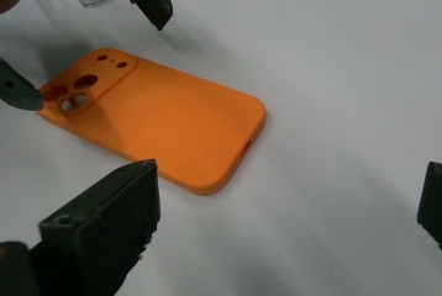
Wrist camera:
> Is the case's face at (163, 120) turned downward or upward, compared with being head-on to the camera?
Up.
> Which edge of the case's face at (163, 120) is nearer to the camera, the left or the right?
Right.
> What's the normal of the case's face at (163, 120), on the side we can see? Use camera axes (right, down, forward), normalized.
x=-0.14, y=-0.57, z=-0.81
